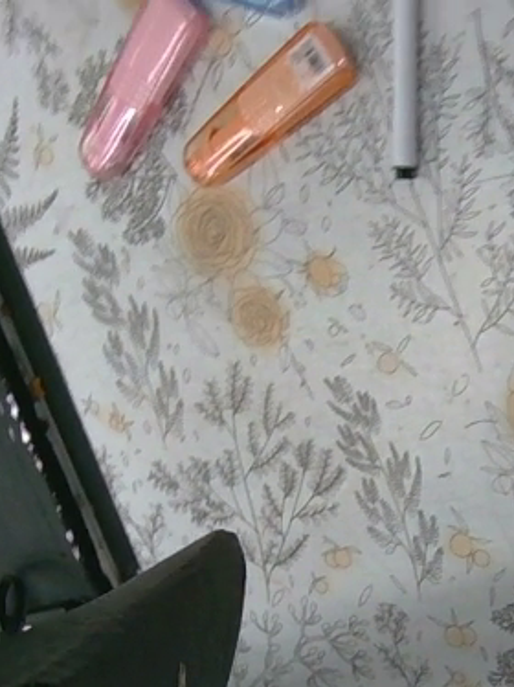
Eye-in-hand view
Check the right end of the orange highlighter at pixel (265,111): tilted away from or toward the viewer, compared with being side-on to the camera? Toward.
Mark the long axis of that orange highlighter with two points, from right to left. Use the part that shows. (342,45) and (190,176)
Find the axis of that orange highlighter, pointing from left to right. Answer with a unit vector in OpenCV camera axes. (0.70, -0.51, -0.50)
